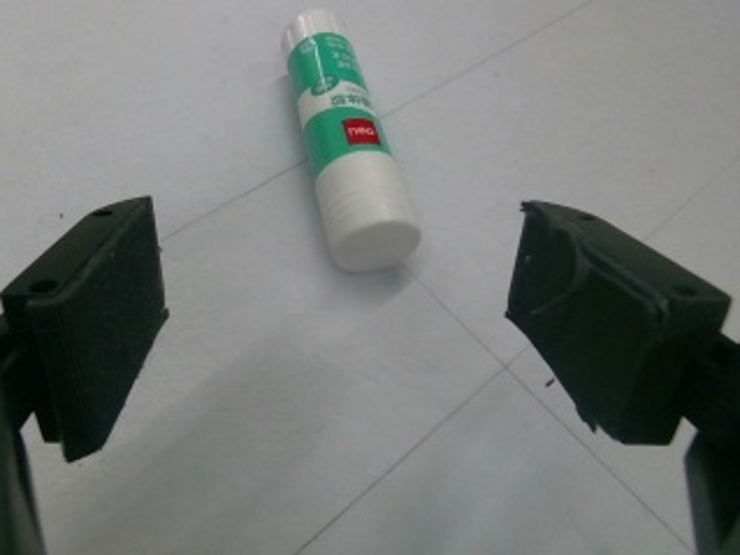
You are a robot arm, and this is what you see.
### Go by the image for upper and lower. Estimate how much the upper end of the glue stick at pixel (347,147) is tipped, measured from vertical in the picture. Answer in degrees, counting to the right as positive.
-17

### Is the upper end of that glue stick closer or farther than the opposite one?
Farther

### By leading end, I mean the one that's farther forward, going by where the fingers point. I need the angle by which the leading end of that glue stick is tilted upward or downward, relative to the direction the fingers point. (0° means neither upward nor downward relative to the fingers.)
44 degrees up

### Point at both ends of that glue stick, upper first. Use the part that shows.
(307,12) and (383,269)

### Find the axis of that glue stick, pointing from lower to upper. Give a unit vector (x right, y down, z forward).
(-0.24, -0.87, 0.44)

